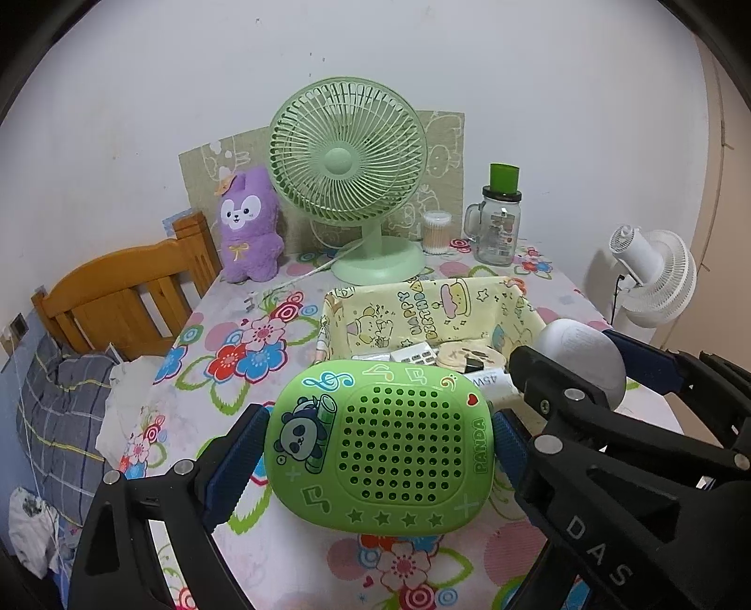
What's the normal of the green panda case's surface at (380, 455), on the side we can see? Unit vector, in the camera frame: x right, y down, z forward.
(0.01, -0.68, -0.73)
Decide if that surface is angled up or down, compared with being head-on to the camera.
Up.
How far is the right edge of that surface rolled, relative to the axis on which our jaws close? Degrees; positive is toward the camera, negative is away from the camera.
0
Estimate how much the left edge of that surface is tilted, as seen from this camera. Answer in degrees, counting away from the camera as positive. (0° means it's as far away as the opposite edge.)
-1
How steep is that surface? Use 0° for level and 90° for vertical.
12°.
